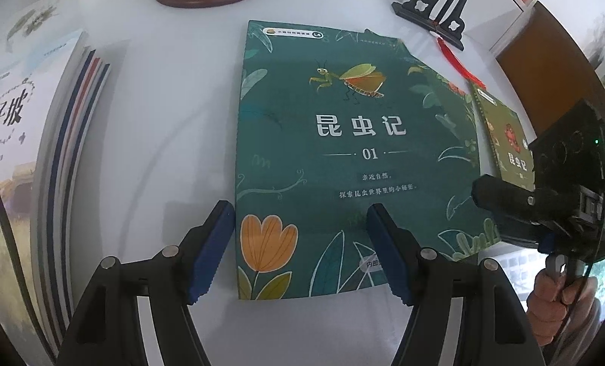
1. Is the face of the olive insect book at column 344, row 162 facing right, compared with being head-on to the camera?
yes
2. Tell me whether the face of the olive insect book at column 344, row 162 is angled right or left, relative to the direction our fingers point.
right
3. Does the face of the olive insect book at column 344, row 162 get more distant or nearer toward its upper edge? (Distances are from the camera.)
more distant
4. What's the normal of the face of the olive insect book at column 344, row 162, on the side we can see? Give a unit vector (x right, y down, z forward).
(0.14, -0.33, -0.93)
